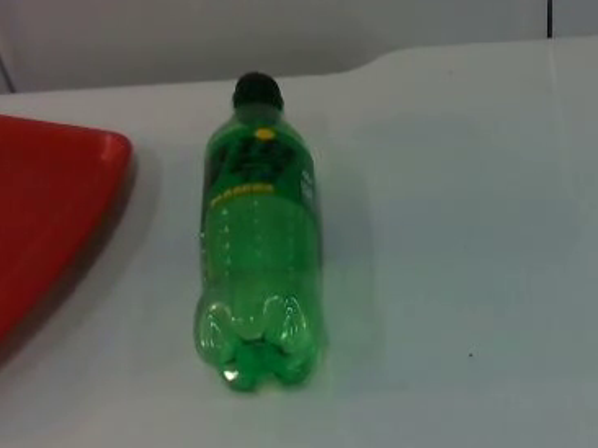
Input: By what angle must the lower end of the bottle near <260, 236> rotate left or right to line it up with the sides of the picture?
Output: turn it 3° left
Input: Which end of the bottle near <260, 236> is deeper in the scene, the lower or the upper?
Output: upper
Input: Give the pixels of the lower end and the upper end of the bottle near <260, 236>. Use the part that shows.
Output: <267, 389> and <253, 73>
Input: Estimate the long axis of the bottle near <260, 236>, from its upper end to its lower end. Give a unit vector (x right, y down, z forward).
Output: (0.04, 0.72, -0.70)
